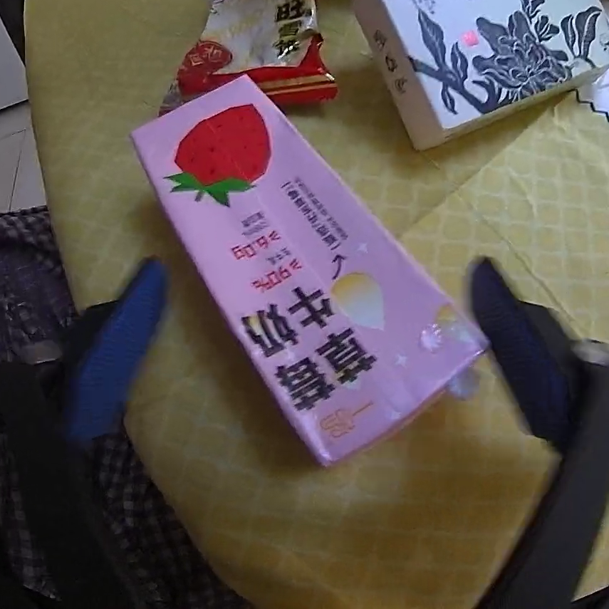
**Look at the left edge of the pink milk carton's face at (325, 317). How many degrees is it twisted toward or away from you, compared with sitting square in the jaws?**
Away from me by 3°.

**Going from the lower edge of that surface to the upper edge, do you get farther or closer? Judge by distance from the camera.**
Farther.

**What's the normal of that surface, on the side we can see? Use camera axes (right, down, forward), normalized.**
(-0.07, -0.35, -0.93)

